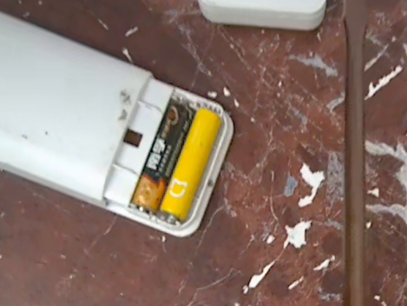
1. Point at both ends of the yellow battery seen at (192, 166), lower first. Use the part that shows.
(172, 219) and (211, 111)
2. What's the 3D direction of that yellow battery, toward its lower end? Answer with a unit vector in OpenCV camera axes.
(-0.36, 0.88, -0.29)
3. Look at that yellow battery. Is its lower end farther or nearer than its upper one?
nearer
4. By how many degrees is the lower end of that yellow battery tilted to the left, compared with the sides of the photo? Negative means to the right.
20
